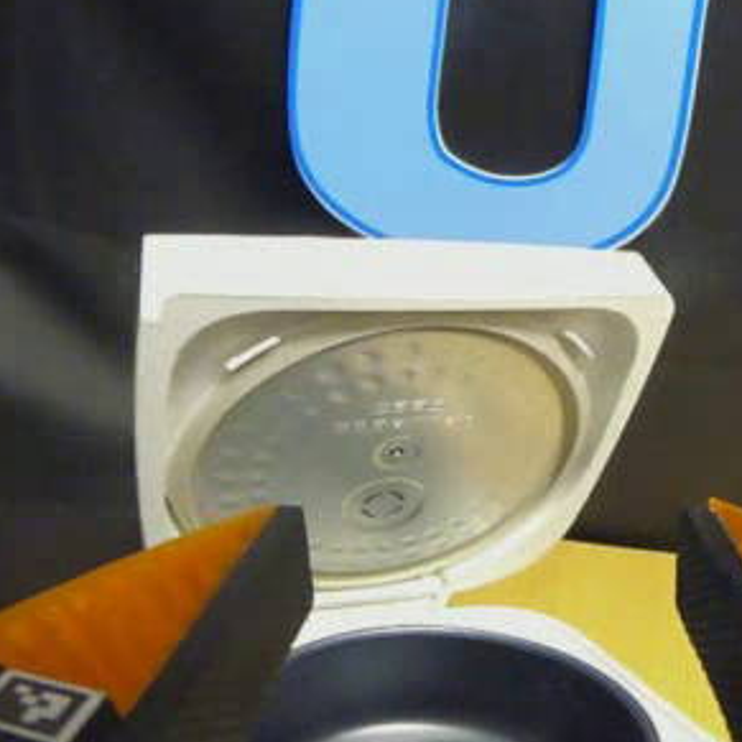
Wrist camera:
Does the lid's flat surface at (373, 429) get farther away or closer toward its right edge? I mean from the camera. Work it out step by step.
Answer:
Normal (right, down, forward): x=0.29, y=0.65, z=-0.70
Result: Farther away.
